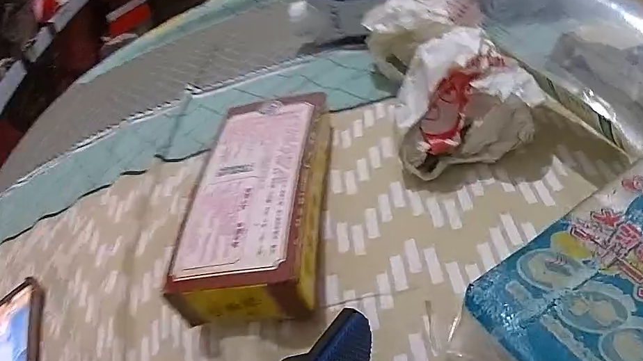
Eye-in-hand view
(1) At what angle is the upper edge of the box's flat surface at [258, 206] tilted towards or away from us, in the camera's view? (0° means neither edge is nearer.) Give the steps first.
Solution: Normal (right, down, forward): x=-0.23, y=-0.74, z=-0.63
Result: Away by 48 degrees
